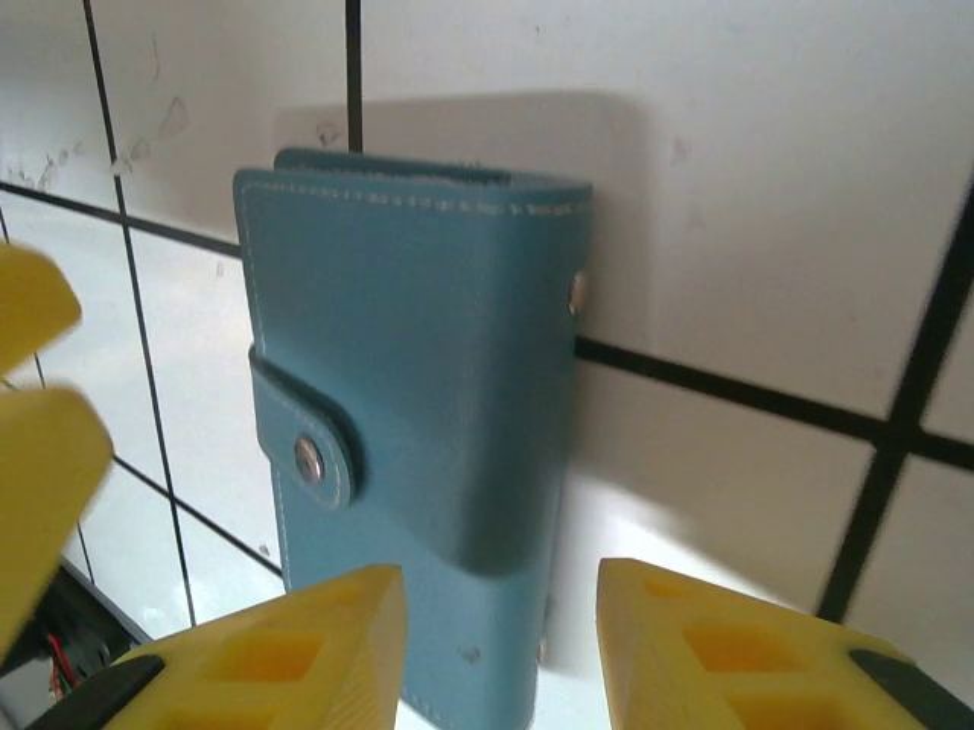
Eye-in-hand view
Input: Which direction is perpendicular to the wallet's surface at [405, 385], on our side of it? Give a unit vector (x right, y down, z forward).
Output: (-0.62, 0.27, -0.74)
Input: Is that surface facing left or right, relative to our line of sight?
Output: Left.
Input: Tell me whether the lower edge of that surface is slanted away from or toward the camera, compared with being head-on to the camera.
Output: Away.
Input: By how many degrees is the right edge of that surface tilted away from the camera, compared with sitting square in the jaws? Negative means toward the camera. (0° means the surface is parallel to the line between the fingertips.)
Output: -38
